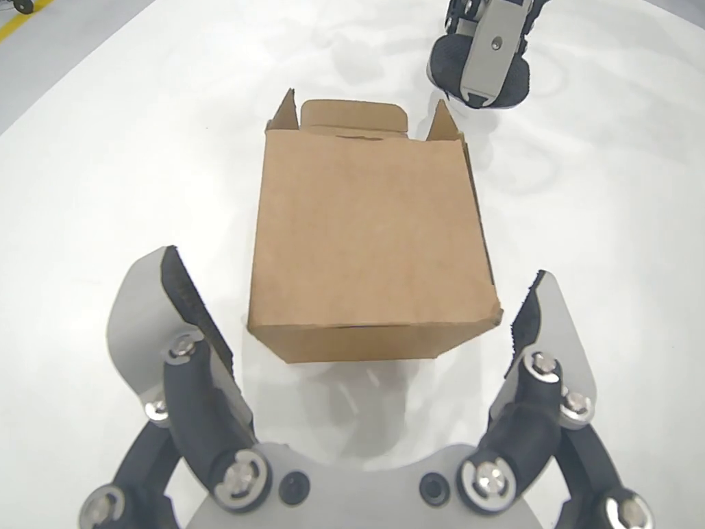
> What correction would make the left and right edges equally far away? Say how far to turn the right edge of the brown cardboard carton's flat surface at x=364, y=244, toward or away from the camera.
turn it 6 degrees toward the camera
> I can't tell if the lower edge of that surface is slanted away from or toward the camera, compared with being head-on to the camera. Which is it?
toward the camera
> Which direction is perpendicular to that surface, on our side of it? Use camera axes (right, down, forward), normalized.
(0.06, -0.42, -0.91)
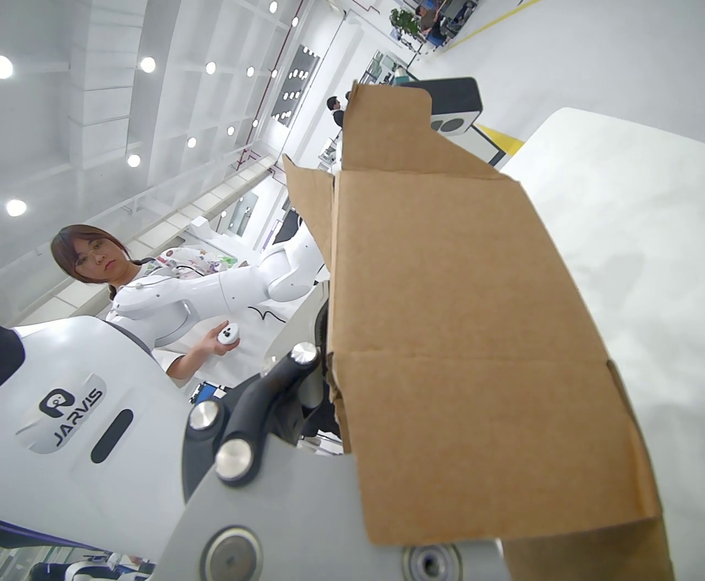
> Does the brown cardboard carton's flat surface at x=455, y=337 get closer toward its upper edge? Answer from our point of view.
nope
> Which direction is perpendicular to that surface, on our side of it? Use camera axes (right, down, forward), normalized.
(0.06, -0.53, -0.84)
